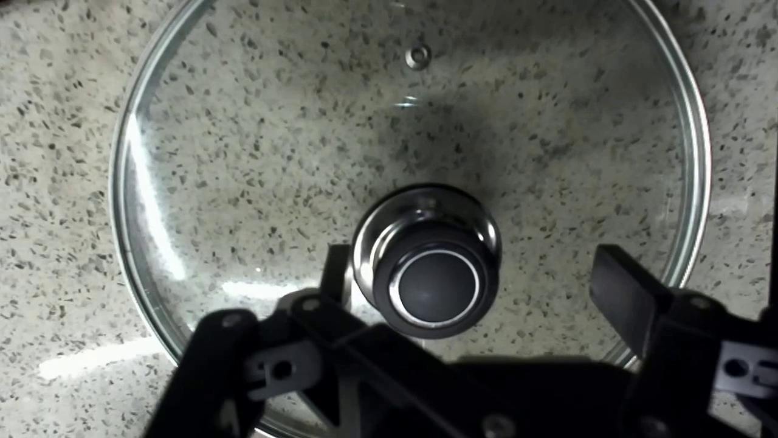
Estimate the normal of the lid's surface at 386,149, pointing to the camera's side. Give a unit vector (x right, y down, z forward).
(0.05, 0.33, -0.94)
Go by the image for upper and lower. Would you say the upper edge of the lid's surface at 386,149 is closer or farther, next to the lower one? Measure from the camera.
Closer.
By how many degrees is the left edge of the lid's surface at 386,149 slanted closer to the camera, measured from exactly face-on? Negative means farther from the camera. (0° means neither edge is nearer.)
2
